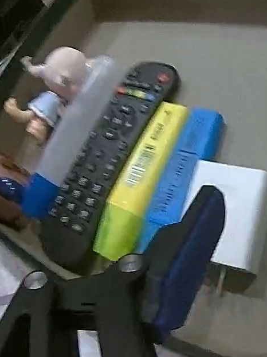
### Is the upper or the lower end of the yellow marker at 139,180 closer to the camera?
The lower end

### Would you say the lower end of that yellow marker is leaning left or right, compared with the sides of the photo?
Left

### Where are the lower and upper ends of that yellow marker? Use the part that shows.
106,261 and 177,101

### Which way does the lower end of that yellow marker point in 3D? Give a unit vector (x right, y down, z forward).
(-0.44, 0.88, -0.17)

